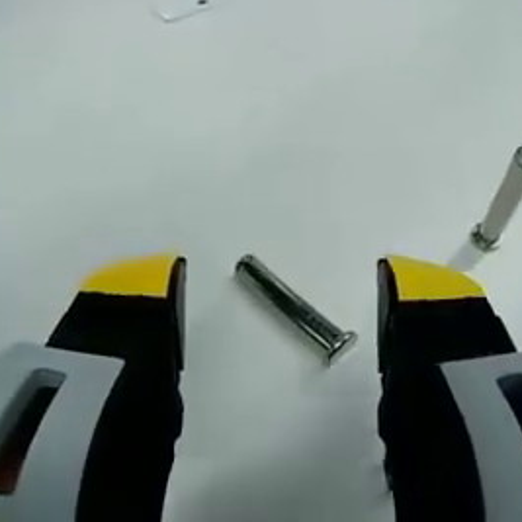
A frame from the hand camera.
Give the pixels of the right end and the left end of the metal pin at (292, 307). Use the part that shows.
(346, 352) and (241, 259)
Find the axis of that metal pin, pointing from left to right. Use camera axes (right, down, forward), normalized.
(0.63, 0.61, -0.49)
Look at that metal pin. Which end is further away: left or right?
left
